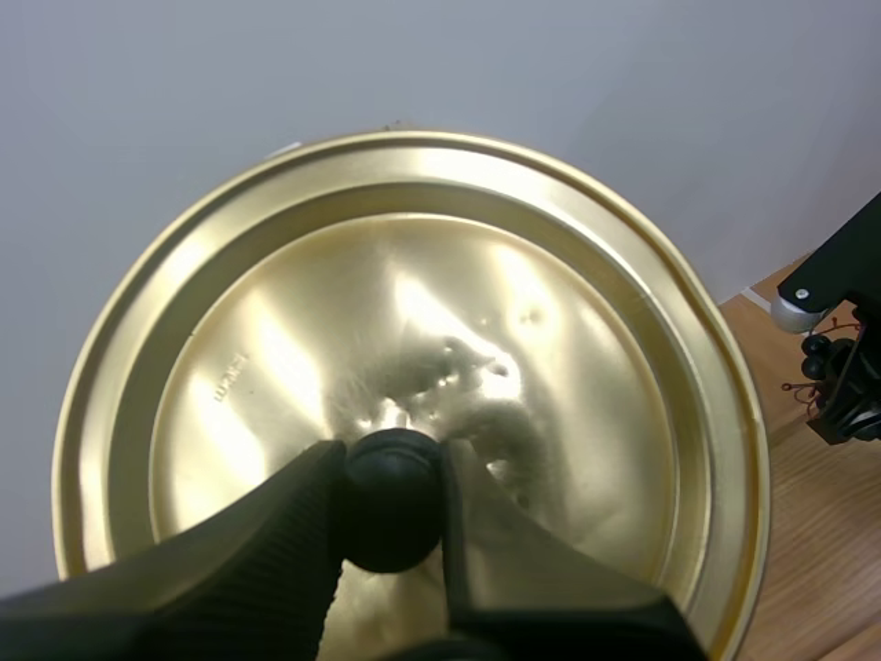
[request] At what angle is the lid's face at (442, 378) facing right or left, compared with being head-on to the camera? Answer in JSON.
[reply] {"direction": "left", "degrees": 4}
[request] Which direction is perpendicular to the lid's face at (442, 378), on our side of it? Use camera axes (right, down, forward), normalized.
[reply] x=-0.07, y=-0.09, z=-0.99
